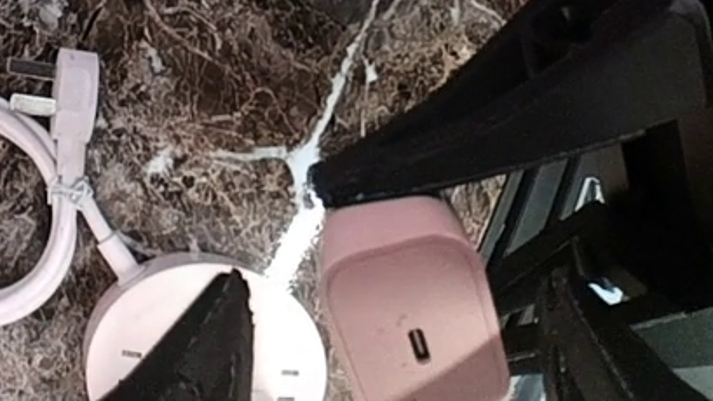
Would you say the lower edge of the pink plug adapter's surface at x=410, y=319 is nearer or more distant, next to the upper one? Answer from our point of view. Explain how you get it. Normal (right, down, forward): x=0.05, y=0.32, z=-0.95
Result: More distant.
